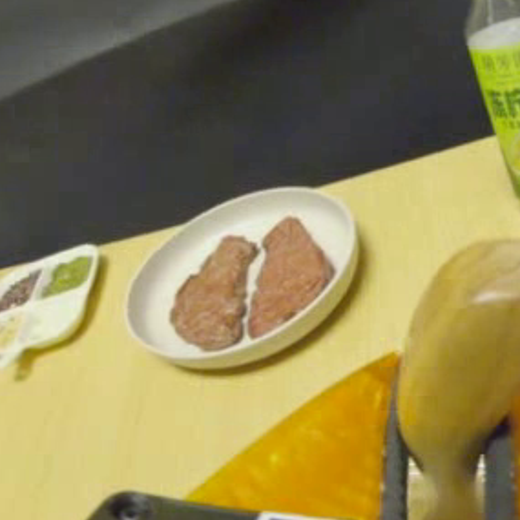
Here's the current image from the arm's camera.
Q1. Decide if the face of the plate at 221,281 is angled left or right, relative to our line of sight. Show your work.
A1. Normal (right, down, forward): (-0.46, -0.70, -0.54)
Result: Left

